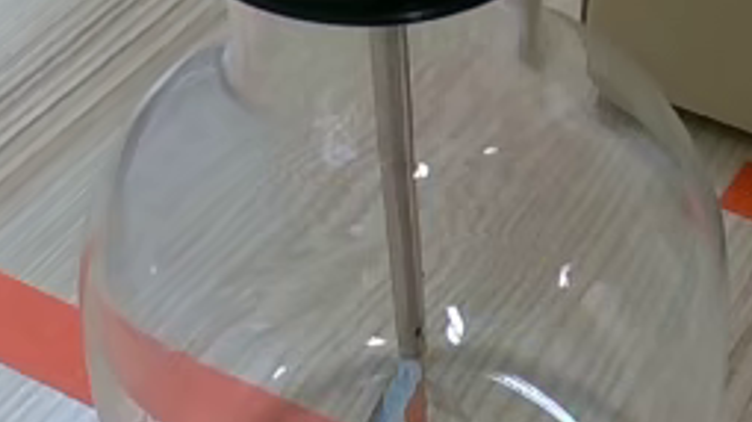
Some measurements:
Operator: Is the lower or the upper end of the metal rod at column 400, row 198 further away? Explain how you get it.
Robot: Ends: upper column 387, row 27; lower column 411, row 359
Axis, lower to upper (right, down, forward): [-0.07, -0.93, -0.35]
Result: Lower
